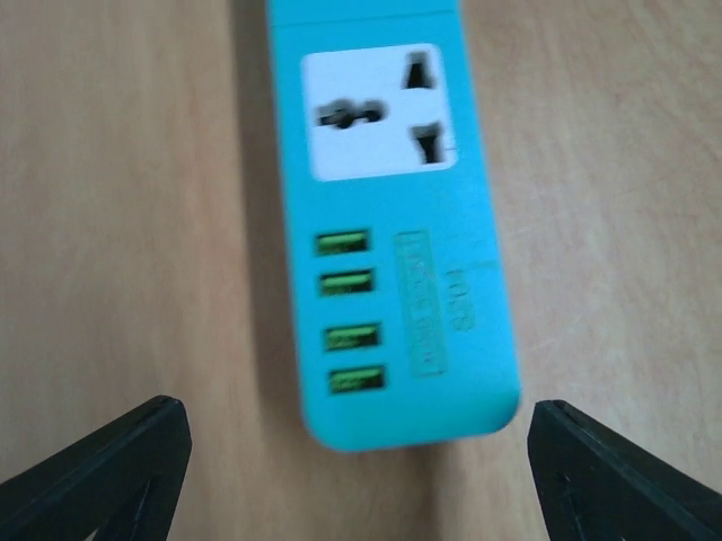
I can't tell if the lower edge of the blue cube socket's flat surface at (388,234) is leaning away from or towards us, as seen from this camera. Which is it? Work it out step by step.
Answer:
Normal (right, down, forward): x=0.01, y=-0.17, z=-0.98
Result: Towards
